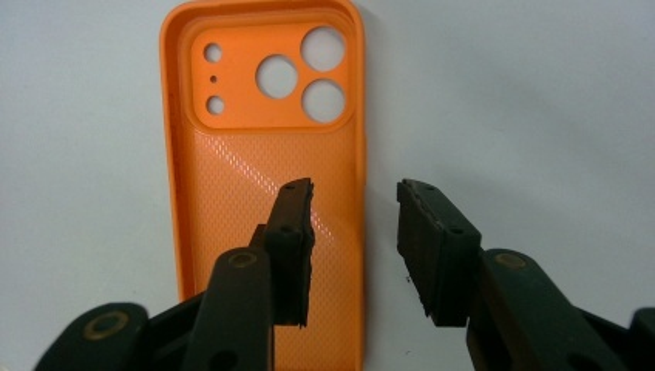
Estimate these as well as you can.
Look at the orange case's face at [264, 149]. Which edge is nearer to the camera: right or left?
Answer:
the right edge
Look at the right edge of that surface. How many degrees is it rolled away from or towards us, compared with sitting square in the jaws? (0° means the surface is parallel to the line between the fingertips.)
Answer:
towards us by 7 degrees
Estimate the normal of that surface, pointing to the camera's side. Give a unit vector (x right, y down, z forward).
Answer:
(-0.11, 0.14, -0.98)
